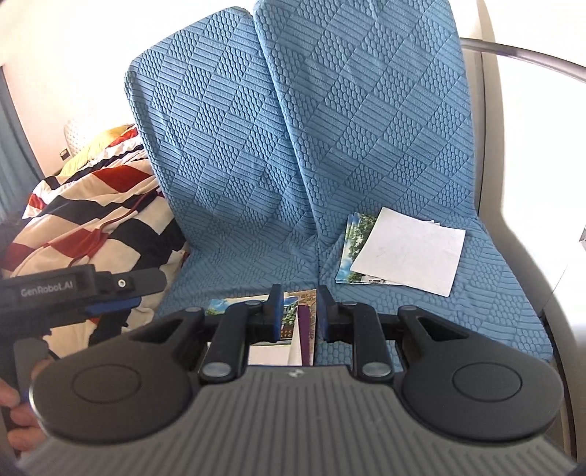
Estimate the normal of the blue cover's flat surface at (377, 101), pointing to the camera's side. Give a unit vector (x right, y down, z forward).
(-0.12, 0.56, -0.82)
